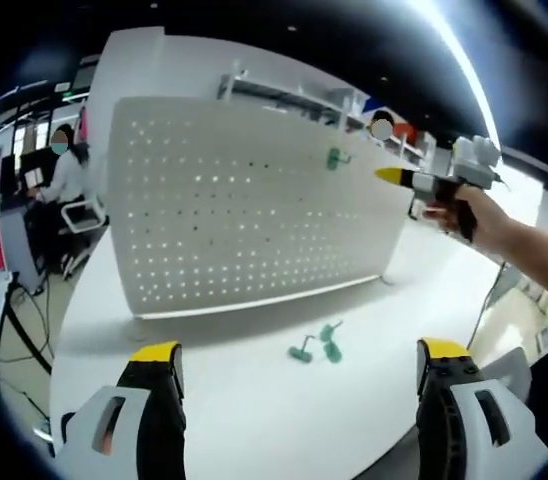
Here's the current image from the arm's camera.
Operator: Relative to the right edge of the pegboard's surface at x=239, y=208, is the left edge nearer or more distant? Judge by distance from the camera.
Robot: Nearer.
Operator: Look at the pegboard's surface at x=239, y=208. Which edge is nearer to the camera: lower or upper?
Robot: The upper edge.
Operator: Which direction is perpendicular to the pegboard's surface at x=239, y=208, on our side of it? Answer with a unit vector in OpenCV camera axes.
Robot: (0.41, 0.43, -0.80)
